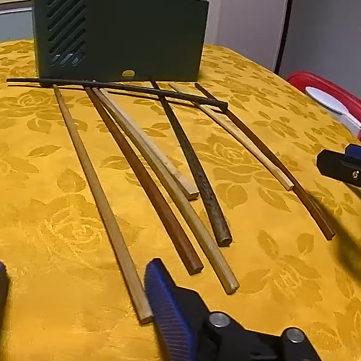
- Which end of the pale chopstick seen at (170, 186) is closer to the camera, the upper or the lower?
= The lower end.
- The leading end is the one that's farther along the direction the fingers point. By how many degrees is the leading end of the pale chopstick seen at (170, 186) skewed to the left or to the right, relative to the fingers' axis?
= 14 deg to the left.
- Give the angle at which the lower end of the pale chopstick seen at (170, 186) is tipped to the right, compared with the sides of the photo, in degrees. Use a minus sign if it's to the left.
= 35
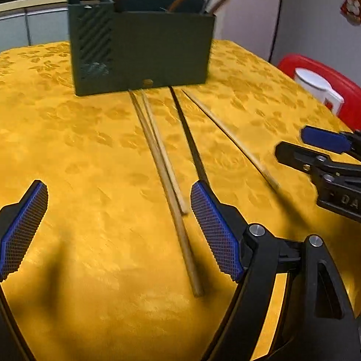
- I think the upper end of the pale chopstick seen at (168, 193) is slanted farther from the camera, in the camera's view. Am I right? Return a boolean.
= True
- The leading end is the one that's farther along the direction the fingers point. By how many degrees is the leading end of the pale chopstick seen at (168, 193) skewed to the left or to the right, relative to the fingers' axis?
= 7 deg to the left.
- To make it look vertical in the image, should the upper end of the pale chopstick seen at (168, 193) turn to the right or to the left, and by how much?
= Turn it 18 deg to the right.
